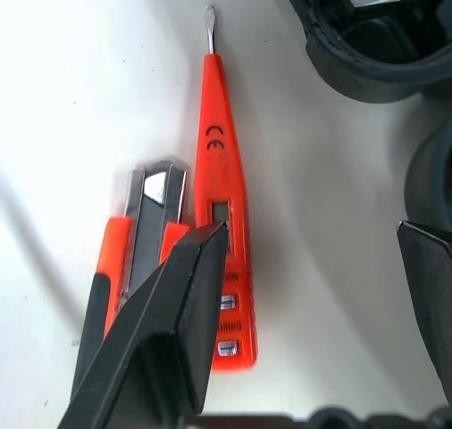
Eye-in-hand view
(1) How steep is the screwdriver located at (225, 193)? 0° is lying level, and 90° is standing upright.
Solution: 4 degrees
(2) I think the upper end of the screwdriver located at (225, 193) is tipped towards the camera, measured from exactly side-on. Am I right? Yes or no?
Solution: No
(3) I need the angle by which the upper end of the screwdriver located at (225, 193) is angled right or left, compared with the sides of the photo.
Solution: 7 degrees left
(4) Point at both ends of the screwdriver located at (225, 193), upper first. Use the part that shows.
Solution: (202, 5) and (248, 368)
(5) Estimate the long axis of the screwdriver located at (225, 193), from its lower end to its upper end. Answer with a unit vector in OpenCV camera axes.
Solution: (-0.12, -0.99, 0.08)
